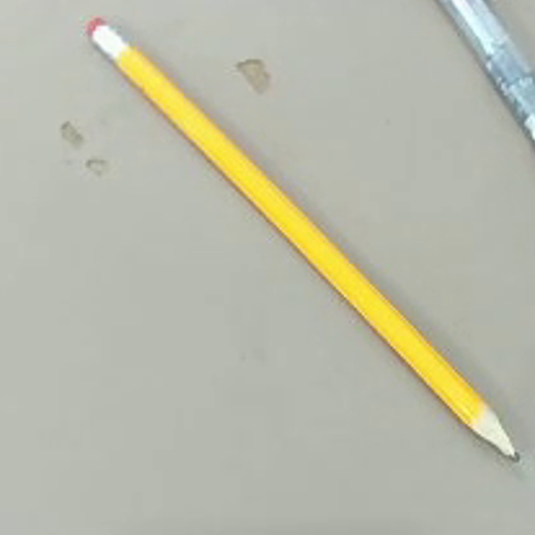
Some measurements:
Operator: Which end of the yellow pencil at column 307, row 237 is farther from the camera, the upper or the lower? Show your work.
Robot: Ends: lower column 518, row 458; upper column 91, row 22
Axis, upper to lower (right, down, forward): x=0.65, y=0.69, z=-0.33
Result: Upper
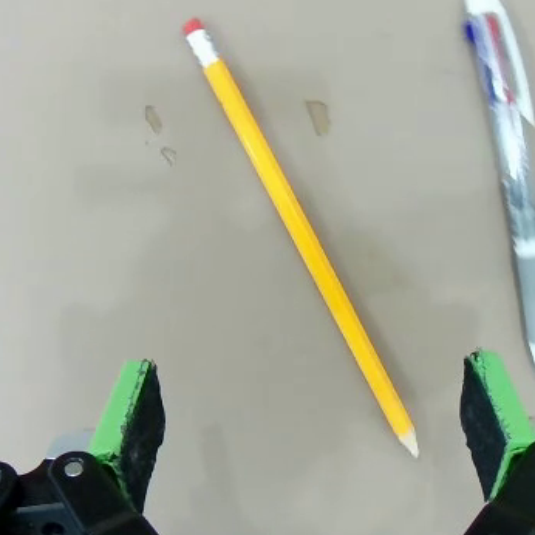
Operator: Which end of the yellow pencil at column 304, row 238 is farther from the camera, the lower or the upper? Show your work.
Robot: Ends: lower column 418, row 455; upper column 190, row 21
Axis, upper to lower (right, down, forward): x=0.47, y=0.87, z=0.15
Result: Lower
